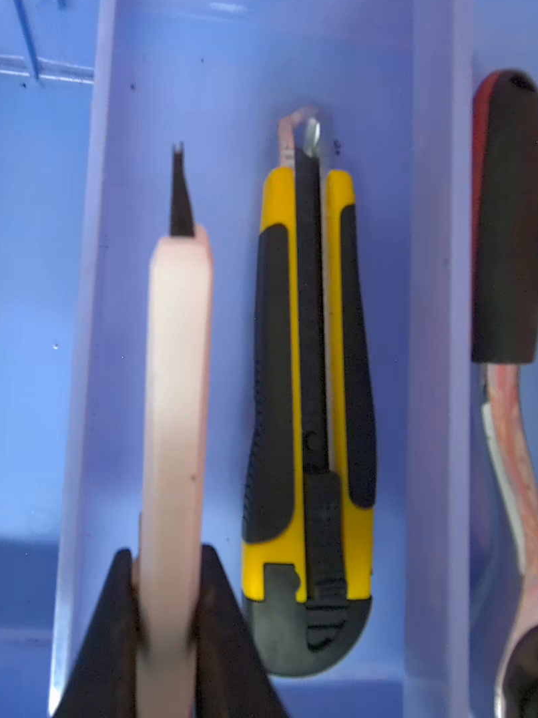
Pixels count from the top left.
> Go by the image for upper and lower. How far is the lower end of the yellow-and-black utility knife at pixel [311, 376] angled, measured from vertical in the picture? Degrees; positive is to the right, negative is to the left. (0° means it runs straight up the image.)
1
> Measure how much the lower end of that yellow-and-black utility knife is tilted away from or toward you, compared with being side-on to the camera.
Toward by 1°
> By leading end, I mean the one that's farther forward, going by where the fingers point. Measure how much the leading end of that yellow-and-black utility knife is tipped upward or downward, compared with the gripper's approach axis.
Up by 56°
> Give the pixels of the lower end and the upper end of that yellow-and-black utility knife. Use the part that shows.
[316, 684] and [305, 108]
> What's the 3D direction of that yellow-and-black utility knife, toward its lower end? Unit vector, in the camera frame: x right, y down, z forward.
x=0.00, y=1.00, z=-0.04
